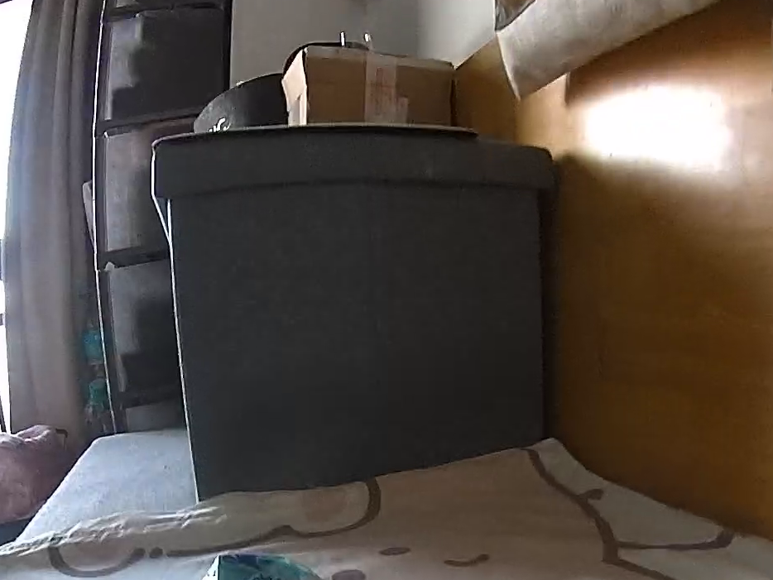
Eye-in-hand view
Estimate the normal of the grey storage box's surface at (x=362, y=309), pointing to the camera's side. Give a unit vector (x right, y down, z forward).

(0.29, -0.04, -0.96)

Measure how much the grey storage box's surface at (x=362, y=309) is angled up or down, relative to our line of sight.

1 deg up

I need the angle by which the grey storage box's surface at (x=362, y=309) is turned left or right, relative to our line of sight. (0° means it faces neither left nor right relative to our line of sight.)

14 deg right

